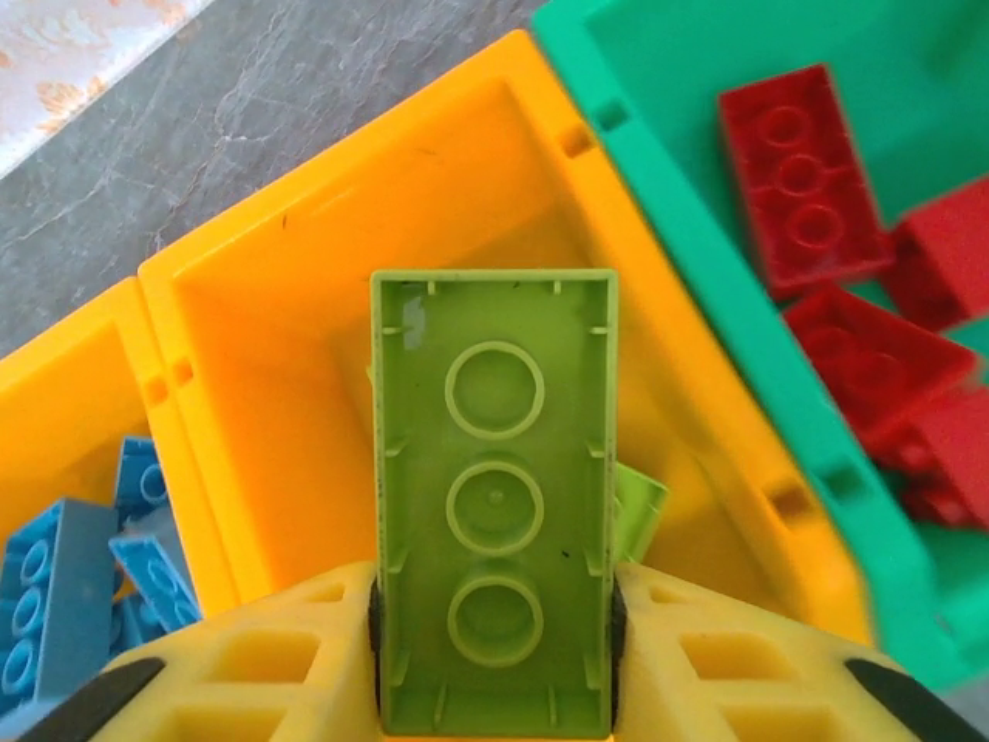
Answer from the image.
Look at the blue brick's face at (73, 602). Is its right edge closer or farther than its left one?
Farther
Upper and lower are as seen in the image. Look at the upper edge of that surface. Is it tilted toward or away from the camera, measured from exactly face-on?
Away
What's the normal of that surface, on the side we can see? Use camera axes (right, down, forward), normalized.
[0.75, -0.54, -0.40]
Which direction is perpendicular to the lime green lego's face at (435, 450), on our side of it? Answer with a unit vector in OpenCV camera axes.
[-0.03, 0.03, -1.00]
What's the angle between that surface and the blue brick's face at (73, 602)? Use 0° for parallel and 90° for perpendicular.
69 deg
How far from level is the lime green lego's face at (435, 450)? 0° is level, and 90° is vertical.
17 deg
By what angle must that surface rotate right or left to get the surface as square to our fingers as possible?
Turn it 1 deg right
